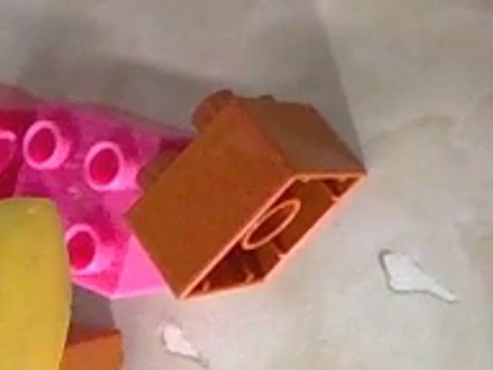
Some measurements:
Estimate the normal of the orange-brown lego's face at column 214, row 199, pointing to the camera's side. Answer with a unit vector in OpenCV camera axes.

x=-0.48, y=0.01, z=-0.88

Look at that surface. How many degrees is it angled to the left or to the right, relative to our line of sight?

31° left.

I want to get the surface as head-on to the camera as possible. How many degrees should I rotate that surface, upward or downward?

Turn it 1° up.

